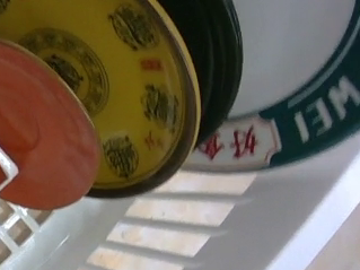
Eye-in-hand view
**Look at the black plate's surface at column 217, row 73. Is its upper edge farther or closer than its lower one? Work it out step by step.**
Normal (right, down, forward): x=-0.19, y=0.63, z=-0.76
Result: closer

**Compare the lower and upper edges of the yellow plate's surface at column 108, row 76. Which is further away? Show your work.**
Normal (right, down, forward): x=-0.45, y=0.61, z=-0.65
Result: the lower edge

